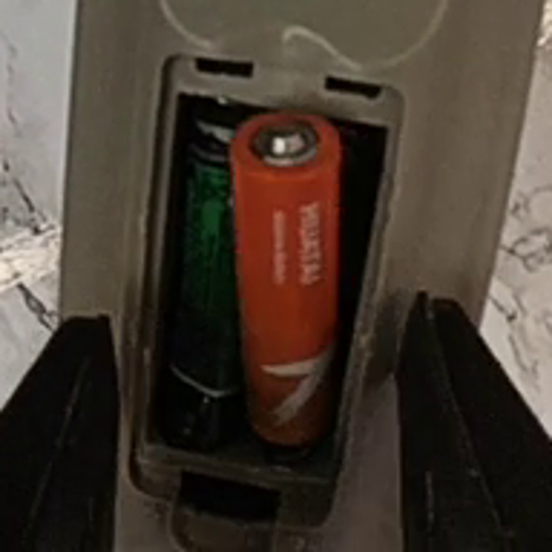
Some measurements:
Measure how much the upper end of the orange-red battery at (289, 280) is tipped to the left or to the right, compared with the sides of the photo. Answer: To the left by 1°
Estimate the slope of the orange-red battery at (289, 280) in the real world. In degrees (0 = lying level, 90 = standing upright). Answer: 26°
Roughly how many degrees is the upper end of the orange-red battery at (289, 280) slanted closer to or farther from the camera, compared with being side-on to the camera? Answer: Closer to the camera by 38°
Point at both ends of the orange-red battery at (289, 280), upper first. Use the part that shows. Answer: (285, 113) and (292, 447)
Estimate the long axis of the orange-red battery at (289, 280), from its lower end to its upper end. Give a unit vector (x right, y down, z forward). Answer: (-0.02, -0.81, -0.59)
